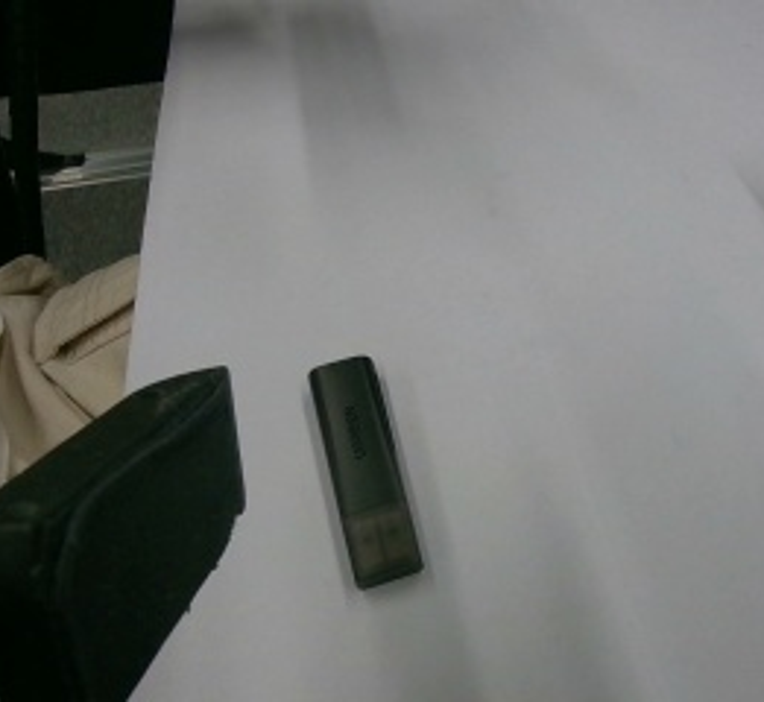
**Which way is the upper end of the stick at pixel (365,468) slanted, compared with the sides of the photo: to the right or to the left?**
to the left

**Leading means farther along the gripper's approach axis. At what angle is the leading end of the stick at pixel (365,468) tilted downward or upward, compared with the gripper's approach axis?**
upward by 38°

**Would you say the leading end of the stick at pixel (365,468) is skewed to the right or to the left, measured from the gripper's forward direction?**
to the left

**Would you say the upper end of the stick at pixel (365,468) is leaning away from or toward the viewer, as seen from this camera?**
away from the viewer

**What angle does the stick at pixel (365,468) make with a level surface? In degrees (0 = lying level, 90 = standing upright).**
3°

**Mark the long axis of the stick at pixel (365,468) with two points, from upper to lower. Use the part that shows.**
(339,360) and (393,580)

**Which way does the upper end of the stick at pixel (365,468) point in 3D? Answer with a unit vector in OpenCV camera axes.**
[-0.22, -0.79, 0.58]

